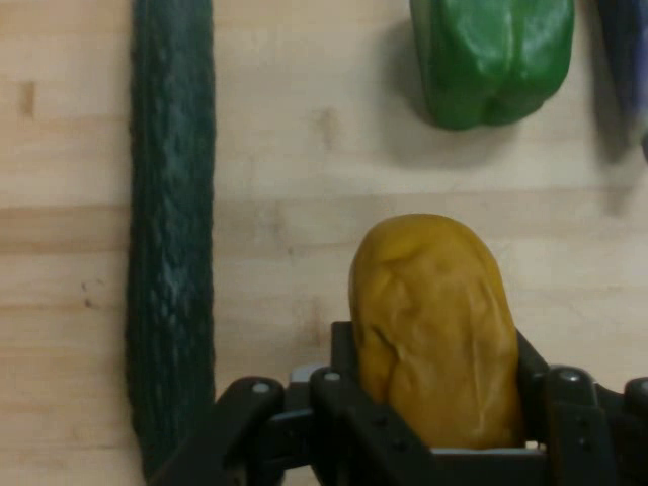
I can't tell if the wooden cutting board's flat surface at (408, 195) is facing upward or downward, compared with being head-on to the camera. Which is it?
Up
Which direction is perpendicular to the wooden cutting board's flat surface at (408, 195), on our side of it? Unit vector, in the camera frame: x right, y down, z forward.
x=-0.04, y=-0.28, z=-0.96
